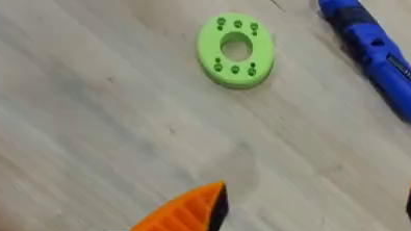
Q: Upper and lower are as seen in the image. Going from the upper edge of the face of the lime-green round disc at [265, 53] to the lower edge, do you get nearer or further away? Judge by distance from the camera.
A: Nearer.
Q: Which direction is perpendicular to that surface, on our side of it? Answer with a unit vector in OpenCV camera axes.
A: x=-0.04, y=-0.31, z=-0.95
